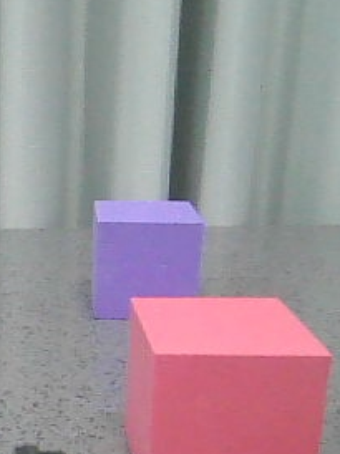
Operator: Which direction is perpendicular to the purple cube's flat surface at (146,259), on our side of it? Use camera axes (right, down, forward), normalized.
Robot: (0.13, 0.26, -0.96)
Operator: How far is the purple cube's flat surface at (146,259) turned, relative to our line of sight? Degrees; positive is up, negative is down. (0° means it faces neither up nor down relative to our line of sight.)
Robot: -17
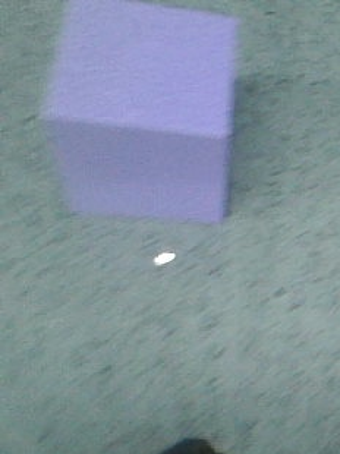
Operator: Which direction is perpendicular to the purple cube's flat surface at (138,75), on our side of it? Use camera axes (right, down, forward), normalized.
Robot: (-0.05, -0.53, -0.85)
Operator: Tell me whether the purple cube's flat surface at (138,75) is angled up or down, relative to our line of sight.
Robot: Up.
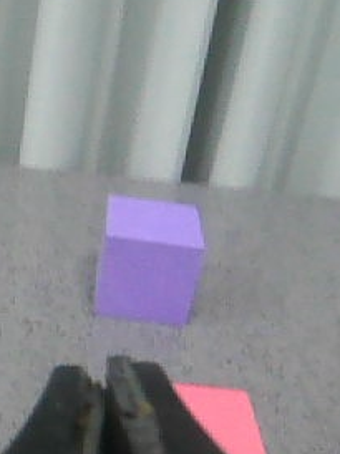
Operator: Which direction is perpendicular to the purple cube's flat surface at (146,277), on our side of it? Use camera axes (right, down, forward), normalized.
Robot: (0.05, 0.48, -0.88)
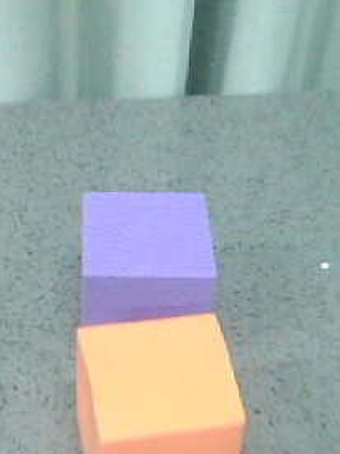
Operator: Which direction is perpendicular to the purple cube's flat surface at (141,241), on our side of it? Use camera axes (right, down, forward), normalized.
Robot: (0.09, -0.75, -0.65)
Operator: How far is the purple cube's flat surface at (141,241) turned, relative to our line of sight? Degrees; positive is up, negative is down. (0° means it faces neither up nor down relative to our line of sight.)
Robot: 48
